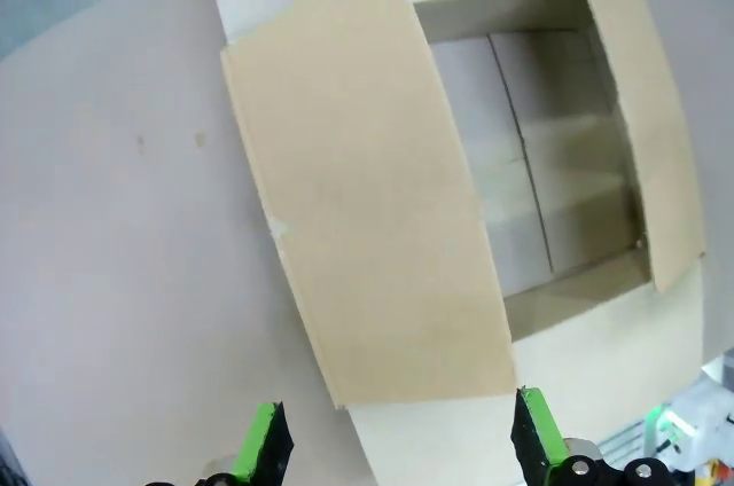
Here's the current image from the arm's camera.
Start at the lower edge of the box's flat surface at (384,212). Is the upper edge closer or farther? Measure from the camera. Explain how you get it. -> Normal (right, down, forward): (-0.41, 0.22, -0.88)
Result: closer
